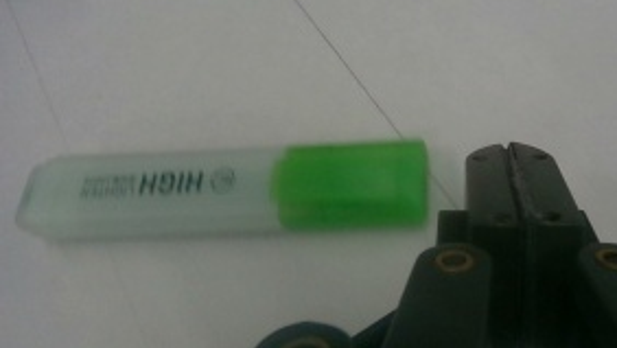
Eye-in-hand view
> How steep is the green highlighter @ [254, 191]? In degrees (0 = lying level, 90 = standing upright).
0°
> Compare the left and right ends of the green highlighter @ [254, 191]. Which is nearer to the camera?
right
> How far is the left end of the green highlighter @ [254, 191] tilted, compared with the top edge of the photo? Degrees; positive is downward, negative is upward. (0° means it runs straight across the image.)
2
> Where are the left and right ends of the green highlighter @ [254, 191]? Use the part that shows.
[18, 201] and [427, 184]
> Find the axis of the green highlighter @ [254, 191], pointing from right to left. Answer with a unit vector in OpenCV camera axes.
(-0.92, 0.04, 0.40)
